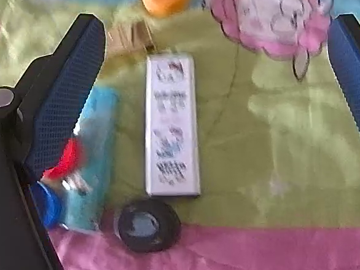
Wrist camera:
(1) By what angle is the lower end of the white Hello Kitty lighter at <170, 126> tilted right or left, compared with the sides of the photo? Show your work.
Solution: Ends: lower <172, 198>; upper <170, 53>
Result: Right by 1°
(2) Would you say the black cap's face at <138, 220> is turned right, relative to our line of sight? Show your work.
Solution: Normal (right, down, forward): [-0.14, -0.24, -0.96]
Result: Nope
